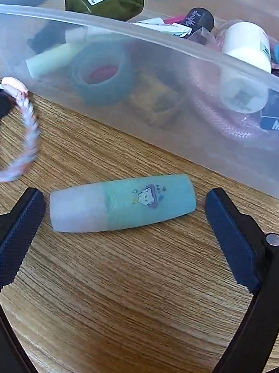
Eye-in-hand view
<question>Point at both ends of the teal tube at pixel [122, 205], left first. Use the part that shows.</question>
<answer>[49, 213] and [195, 191]</answer>
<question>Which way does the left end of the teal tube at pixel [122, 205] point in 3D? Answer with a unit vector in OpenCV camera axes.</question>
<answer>x=-0.98, y=0.15, z=-0.12</answer>
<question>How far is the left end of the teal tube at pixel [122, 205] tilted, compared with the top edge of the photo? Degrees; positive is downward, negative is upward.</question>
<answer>8</answer>
